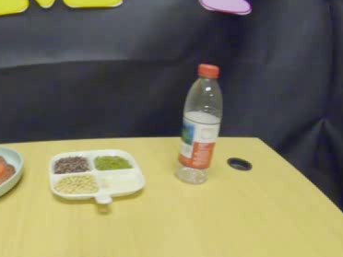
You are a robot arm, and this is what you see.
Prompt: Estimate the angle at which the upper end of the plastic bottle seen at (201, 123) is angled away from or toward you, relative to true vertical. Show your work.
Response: Ends: upper (207, 64); lower (190, 183)
Axis, lower to upper (right, down, forward): x=0.12, y=-0.96, z=-0.25
Up: x=0.11, y=-0.93, z=-0.35
Result: Away by 6 degrees.

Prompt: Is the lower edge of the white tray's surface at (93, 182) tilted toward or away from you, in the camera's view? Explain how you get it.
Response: Normal (right, down, forward): x=0.13, y=-0.93, z=-0.35
Result: Toward.

